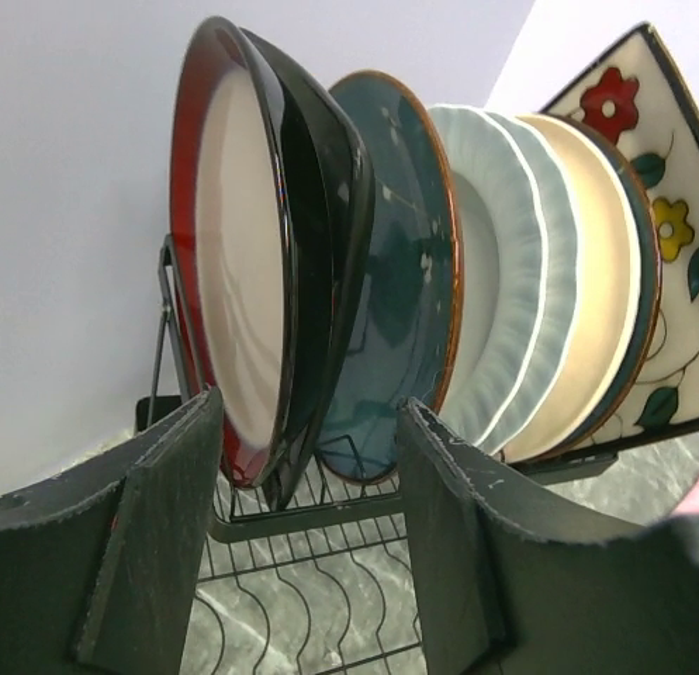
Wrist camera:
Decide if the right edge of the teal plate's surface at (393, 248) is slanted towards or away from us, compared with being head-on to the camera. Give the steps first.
Normal (right, down, forward): [-0.87, 0.03, -0.49]
Result: towards us

